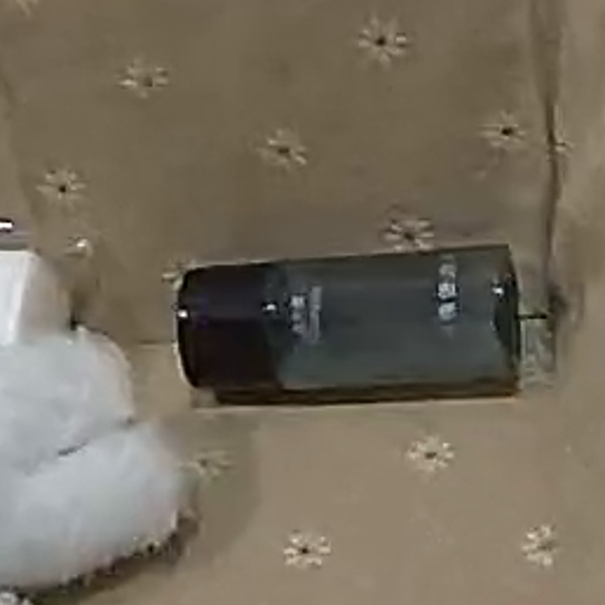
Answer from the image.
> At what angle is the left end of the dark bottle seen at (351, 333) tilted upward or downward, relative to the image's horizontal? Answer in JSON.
{"direction": "down", "degrees": 4}
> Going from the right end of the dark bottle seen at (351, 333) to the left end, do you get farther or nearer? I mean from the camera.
farther
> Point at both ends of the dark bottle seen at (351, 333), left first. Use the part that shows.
(176, 344) and (526, 318)
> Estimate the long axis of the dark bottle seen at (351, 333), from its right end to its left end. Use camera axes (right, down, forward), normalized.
(-0.97, 0.07, 0.23)
